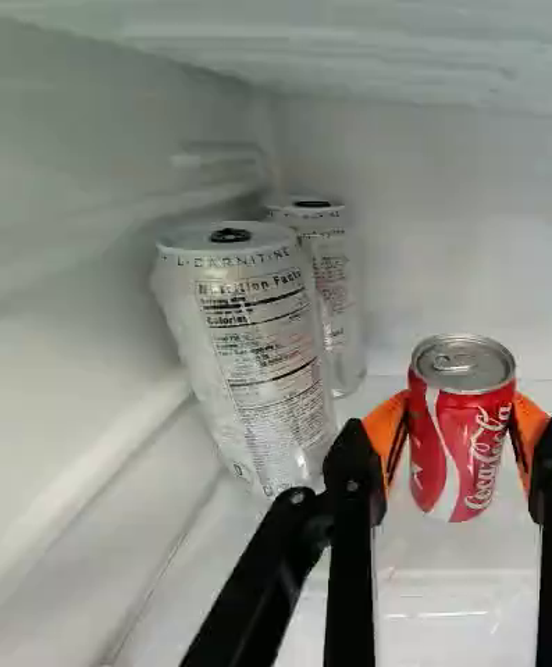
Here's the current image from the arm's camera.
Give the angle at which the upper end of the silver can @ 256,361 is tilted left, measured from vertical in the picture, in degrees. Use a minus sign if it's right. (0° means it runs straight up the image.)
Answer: 13
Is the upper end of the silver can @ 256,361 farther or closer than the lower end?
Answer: Closer.
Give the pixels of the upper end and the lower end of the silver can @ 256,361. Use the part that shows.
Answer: 226,222 and 287,493
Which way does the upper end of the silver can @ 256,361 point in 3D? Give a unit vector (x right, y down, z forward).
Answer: x=-0.14, y=-0.90, z=-0.42
